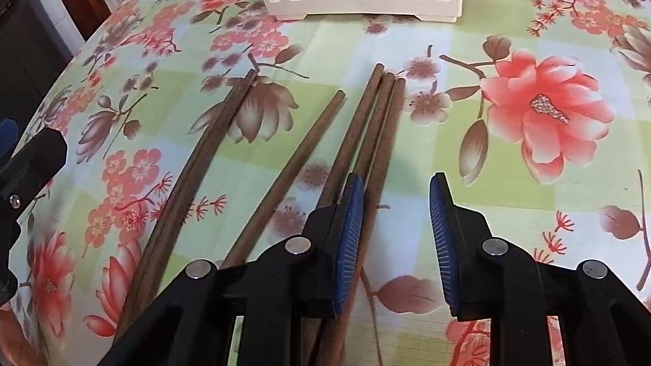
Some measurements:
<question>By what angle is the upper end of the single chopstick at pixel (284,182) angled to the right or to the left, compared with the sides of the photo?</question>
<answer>33° right</answer>
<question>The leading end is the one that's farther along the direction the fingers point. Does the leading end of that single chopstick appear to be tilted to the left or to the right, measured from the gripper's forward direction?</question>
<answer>right</answer>
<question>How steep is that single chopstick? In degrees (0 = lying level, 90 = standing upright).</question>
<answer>0°</answer>
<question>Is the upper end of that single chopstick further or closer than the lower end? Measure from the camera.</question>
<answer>further</answer>
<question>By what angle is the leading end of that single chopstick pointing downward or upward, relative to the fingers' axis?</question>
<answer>37° up</answer>
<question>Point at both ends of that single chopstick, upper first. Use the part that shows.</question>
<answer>(343,92) and (228,272)</answer>
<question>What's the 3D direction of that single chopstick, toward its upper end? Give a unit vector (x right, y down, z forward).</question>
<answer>(0.49, -0.82, 0.29)</answer>
